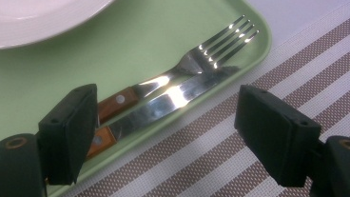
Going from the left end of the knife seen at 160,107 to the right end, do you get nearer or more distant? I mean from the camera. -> More distant
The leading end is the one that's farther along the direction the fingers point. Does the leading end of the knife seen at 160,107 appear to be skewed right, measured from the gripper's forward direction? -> Yep
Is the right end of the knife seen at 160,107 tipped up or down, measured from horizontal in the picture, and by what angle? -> 29 deg up
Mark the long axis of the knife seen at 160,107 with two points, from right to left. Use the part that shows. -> 236,65 and 83,149
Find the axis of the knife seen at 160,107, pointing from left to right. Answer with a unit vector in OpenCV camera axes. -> (0.83, -0.46, 0.32)
